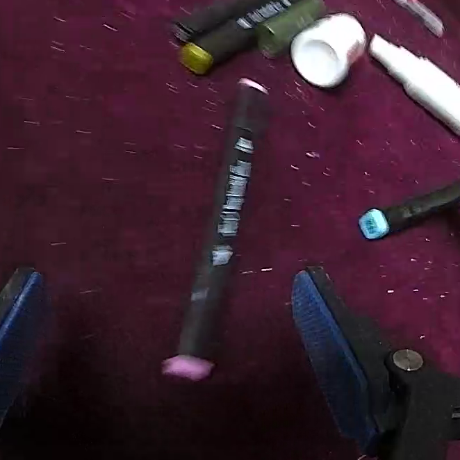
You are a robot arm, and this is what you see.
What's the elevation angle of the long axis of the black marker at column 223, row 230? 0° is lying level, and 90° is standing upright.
1 deg

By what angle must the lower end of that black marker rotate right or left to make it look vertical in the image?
turn it right by 13 deg

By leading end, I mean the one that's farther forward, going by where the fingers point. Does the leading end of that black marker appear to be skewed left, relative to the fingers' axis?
no

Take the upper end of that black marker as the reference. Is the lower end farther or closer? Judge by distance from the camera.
closer

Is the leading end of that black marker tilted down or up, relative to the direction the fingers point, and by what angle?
up by 38 deg

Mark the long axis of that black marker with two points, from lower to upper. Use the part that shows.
column 185, row 379 and column 255, row 80

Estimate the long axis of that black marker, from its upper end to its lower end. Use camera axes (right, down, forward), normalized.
(-0.19, 0.86, -0.48)

